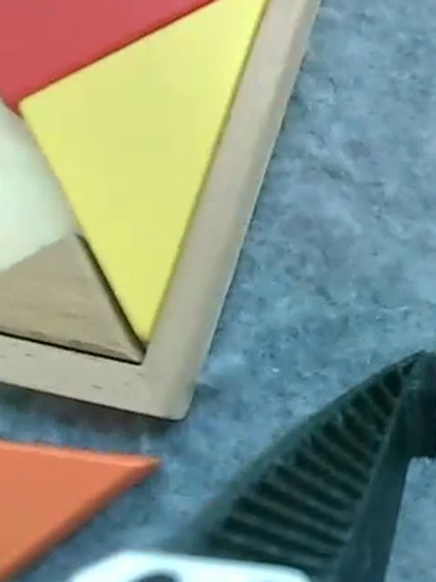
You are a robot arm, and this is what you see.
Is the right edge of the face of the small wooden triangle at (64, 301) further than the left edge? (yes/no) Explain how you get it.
Normal (right, down, forward): x=-0.37, y=-0.22, z=-0.90
Result: no

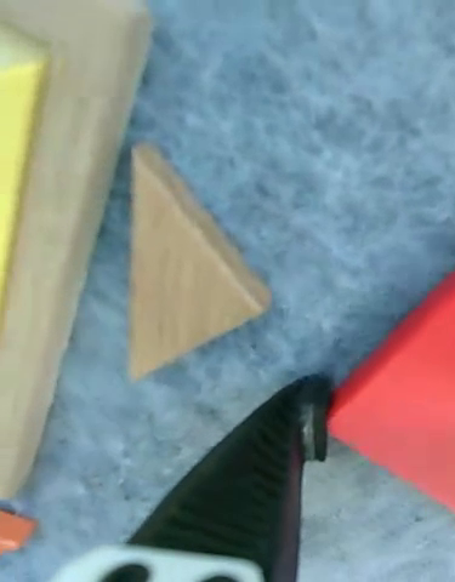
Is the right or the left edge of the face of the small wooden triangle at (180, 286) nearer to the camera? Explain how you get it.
Normal (right, down, forward): x=-0.37, y=0.48, z=-0.79
Result: the right edge

